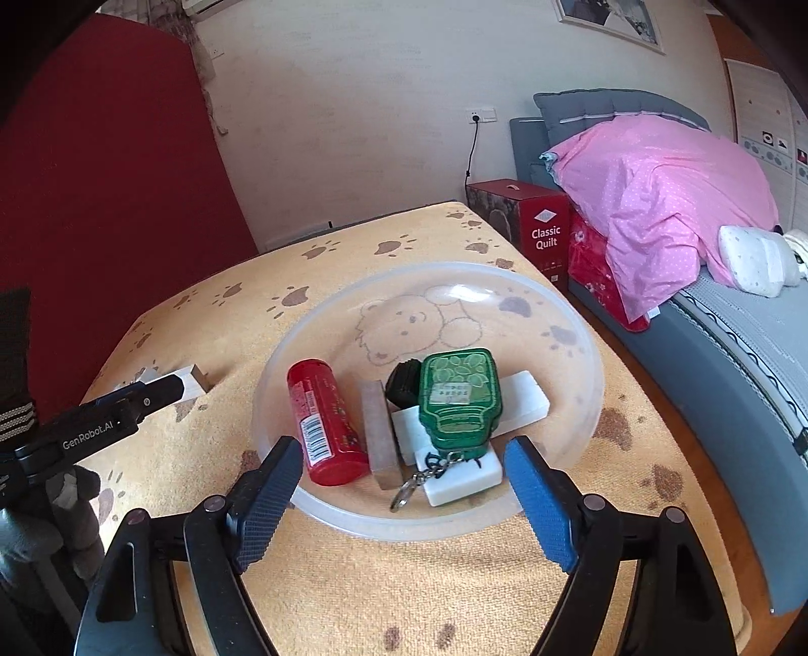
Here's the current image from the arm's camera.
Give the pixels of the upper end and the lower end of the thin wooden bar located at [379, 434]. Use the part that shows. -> [368, 378] and [390, 490]
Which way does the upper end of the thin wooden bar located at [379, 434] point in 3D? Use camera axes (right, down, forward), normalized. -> (-0.20, -0.62, 0.76)
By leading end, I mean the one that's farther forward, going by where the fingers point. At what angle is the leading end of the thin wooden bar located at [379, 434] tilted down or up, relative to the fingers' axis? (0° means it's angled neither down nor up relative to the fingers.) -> 30° up
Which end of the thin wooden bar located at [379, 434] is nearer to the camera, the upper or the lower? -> the lower end
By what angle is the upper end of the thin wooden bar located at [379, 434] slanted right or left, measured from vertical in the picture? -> 11° left
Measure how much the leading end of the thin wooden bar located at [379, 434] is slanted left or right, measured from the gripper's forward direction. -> 14° left
